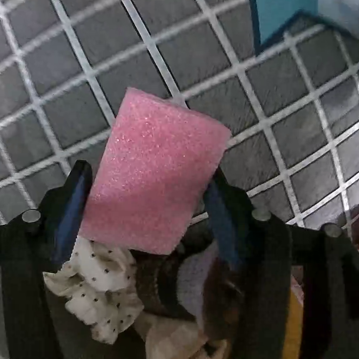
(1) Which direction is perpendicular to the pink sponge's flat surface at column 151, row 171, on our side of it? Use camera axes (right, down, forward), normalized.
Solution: [0.18, 0.33, -0.93]
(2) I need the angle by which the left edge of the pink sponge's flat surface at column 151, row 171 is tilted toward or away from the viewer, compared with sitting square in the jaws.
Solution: 2 degrees toward the viewer
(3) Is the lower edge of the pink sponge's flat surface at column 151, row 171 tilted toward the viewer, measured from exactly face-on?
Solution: no
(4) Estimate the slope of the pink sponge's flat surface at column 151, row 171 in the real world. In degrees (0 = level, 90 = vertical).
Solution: 8 degrees
